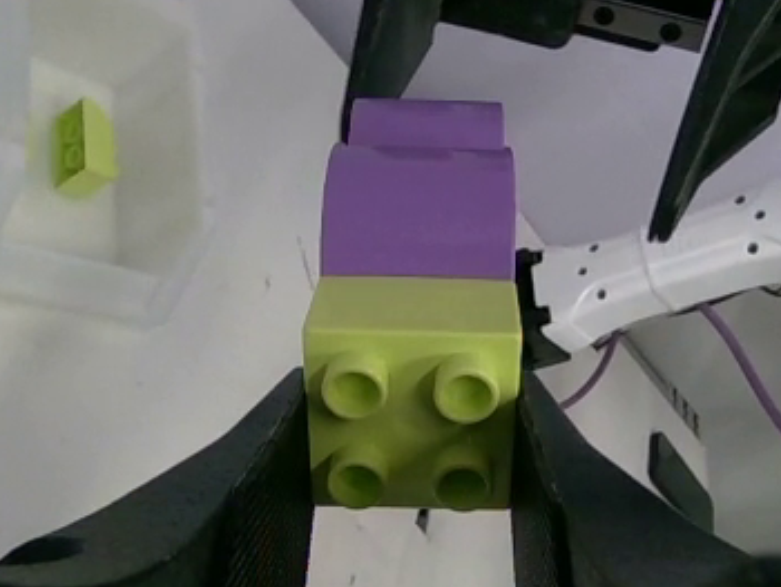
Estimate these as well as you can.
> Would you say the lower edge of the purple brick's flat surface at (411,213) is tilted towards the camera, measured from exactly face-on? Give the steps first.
Normal (right, down, forward): (-0.04, -0.25, -0.97)
Result: yep
